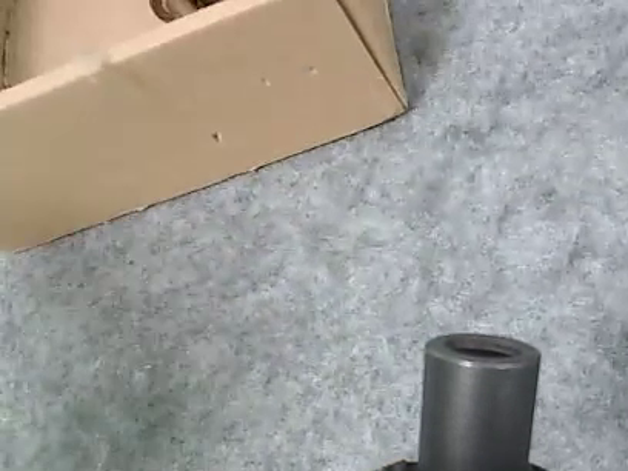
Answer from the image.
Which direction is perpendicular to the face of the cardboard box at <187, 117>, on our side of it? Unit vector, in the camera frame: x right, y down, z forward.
(0.09, 0.86, -0.51)

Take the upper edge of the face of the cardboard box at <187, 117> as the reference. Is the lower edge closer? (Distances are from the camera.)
no

